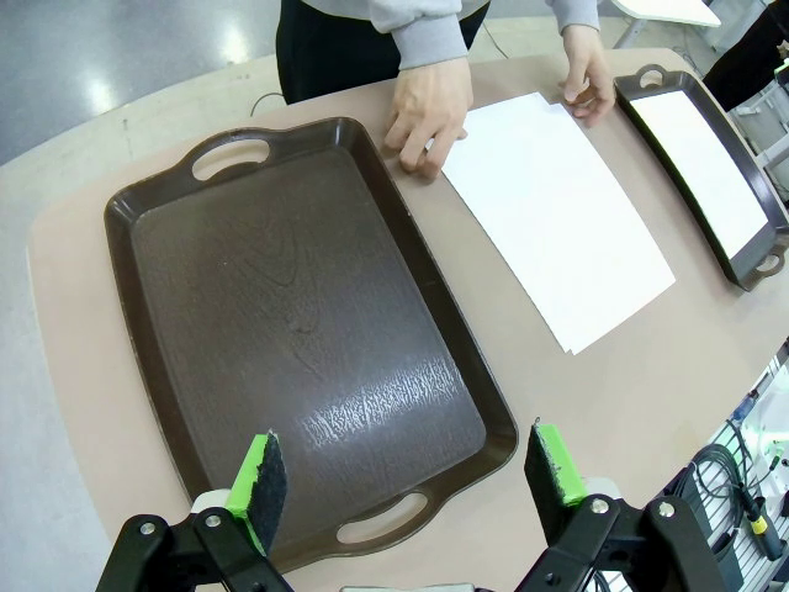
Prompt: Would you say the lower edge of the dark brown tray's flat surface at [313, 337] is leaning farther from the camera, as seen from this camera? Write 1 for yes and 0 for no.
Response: 0

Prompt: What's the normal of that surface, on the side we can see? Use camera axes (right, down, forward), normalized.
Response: [0.18, -0.30, -0.94]

